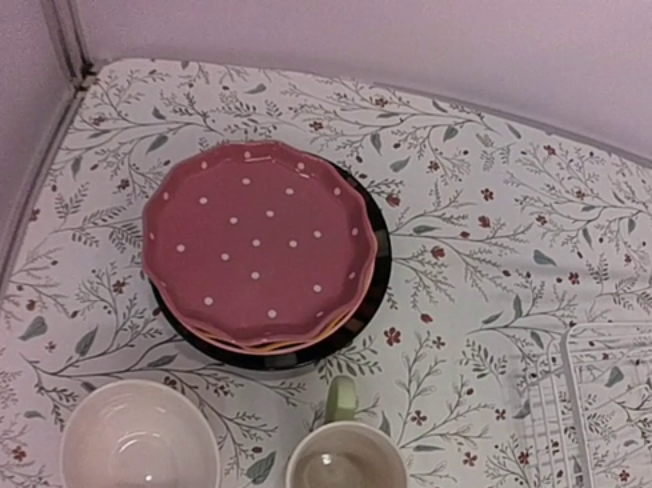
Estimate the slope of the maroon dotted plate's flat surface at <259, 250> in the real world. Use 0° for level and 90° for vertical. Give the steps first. Normal (right, down, forward): [0.23, -0.49, -0.84]
Up: [0.12, -0.46, -0.88]
Result: 7 degrees
